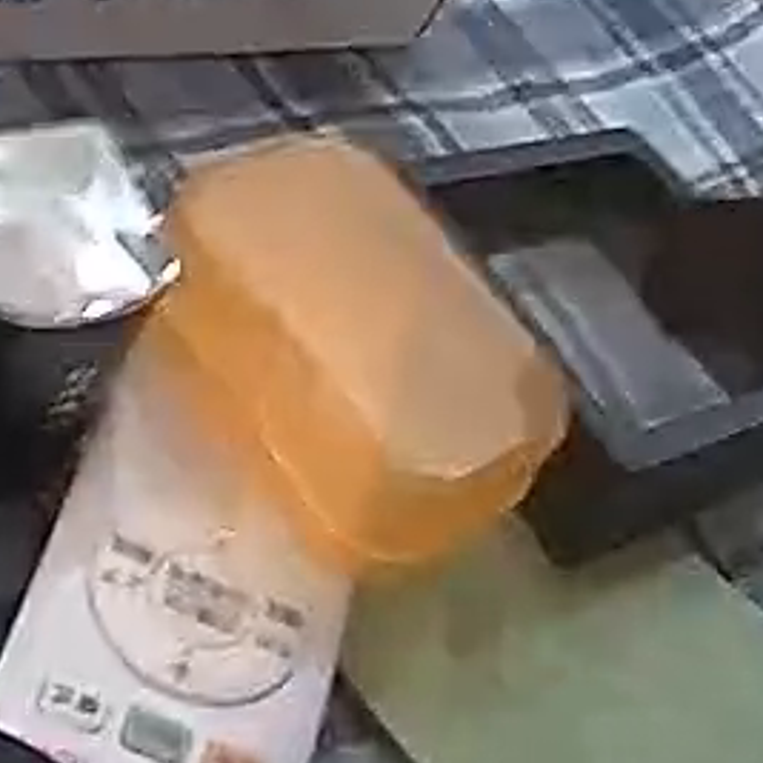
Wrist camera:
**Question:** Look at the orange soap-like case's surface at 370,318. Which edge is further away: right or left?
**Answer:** the right edge

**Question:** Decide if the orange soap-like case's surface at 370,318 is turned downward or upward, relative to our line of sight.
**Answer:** upward

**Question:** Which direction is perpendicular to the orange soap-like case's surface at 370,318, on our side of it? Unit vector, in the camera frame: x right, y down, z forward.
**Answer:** (0.44, -0.62, -0.65)

